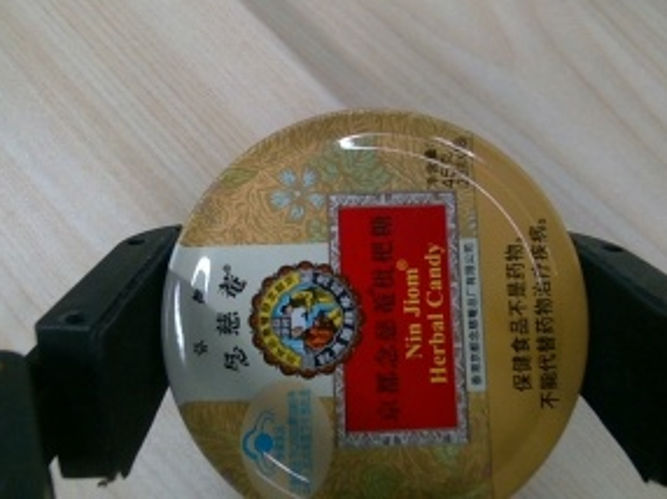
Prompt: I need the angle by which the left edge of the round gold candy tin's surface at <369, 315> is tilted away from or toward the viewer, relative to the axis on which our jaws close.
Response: 1 degree toward

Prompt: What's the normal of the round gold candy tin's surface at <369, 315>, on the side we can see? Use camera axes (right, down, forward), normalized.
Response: (0.07, -0.05, -1.00)

